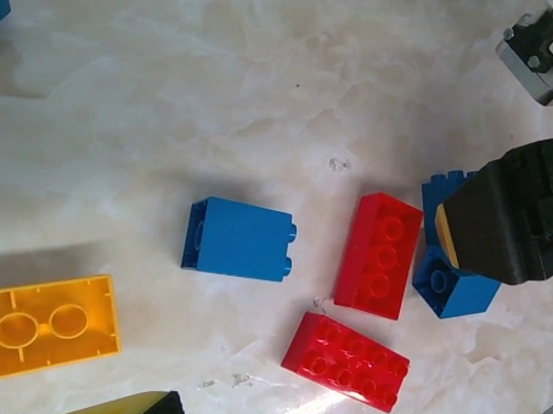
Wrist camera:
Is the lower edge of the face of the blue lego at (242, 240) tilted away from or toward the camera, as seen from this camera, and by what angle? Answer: toward by 1°
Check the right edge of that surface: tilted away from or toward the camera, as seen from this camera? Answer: away
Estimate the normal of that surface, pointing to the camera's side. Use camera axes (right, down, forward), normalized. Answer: x=0.37, y=-0.08, z=-0.93
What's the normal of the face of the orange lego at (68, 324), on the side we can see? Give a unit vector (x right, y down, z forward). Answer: x=0.35, y=-0.09, z=-0.93
